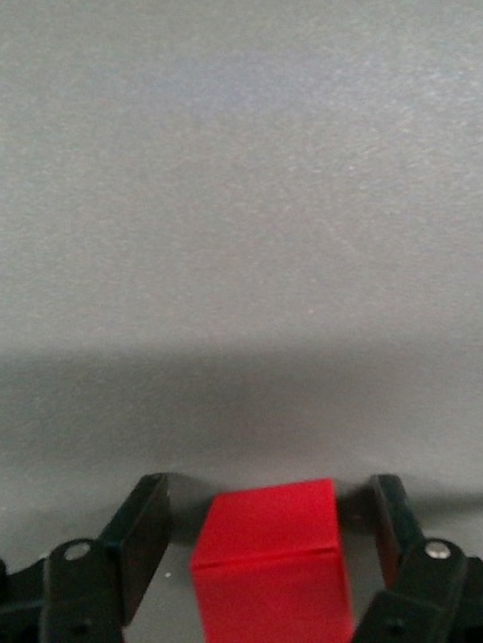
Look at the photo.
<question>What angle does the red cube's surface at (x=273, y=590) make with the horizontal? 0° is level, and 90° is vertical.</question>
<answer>1 degree.</answer>
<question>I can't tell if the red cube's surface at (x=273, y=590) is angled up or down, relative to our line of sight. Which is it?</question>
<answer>Down.</answer>
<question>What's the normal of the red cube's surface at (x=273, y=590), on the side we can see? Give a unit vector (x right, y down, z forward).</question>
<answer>[-0.11, 0.07, -0.99]</answer>
